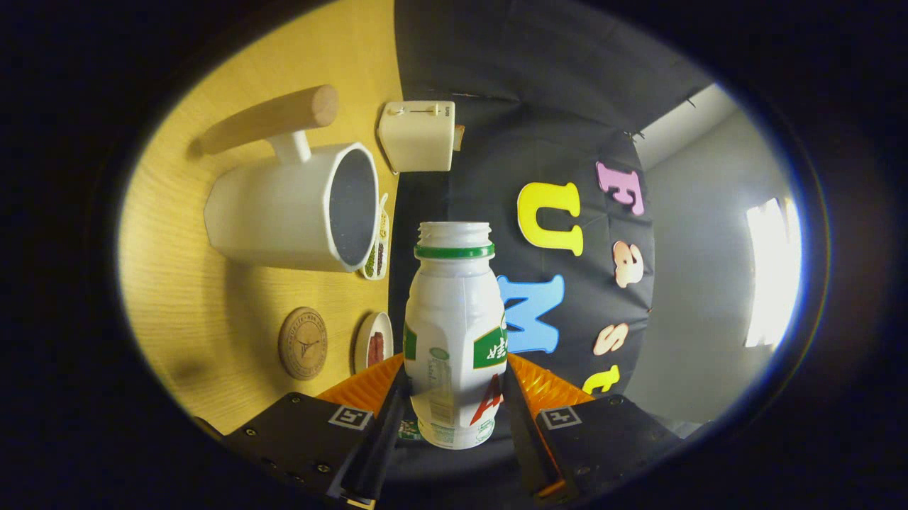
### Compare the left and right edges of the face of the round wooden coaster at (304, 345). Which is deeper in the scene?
the right edge

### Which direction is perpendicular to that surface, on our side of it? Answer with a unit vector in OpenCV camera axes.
(1.00, -0.05, -0.04)

